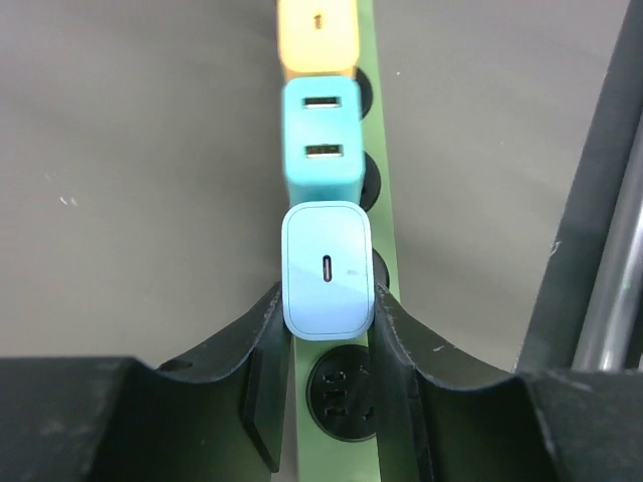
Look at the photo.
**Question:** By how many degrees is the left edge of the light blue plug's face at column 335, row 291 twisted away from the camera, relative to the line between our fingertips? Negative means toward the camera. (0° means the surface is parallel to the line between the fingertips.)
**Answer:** -6

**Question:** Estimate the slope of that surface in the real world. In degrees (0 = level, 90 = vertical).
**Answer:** 5°

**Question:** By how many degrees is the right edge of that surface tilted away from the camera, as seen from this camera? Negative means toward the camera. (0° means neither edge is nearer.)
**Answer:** 6

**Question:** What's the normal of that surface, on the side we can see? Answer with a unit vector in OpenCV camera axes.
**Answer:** x=0.08, y=-0.13, z=-0.99

